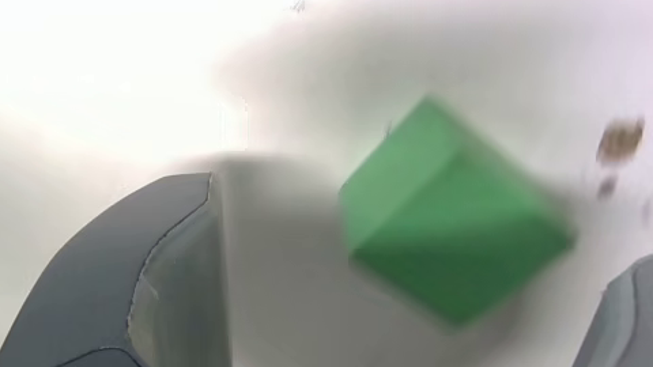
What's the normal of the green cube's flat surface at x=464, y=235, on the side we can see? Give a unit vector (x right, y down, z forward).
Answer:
x=0.00, y=0.43, z=-0.90
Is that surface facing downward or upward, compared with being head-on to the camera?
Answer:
Downward
